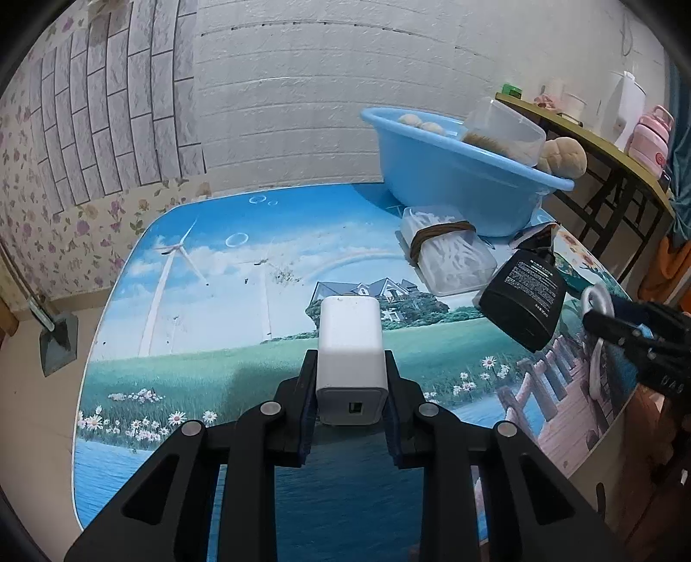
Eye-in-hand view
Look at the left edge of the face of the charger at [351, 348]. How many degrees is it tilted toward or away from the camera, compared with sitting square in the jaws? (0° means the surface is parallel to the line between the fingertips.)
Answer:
0 degrees
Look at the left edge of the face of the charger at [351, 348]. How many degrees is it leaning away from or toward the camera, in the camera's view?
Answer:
1 degree toward the camera
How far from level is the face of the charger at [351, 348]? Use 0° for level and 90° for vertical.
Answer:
3 degrees
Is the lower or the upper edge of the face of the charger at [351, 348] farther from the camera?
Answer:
the upper edge
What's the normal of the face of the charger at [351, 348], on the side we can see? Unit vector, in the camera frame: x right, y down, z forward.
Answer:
[0.00, -0.74, -0.67]
